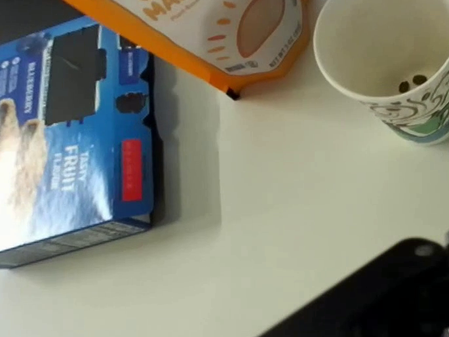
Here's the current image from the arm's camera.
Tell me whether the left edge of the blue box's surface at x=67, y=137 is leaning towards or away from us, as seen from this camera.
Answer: away
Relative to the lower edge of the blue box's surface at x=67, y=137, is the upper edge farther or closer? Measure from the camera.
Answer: farther
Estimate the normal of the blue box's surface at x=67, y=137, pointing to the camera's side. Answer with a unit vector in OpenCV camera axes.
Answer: x=-0.53, y=-0.28, z=-0.80
